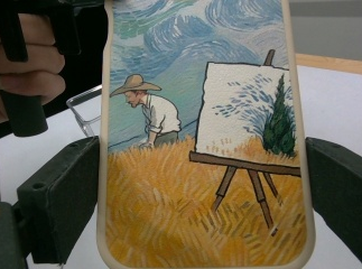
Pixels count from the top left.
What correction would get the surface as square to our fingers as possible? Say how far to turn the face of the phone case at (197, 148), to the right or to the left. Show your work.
Normal (right, down, forward): (-0.03, -0.21, -0.98)
Fingers: (-0.01, -0.31, 0.95)
Result: Turn it 3° right
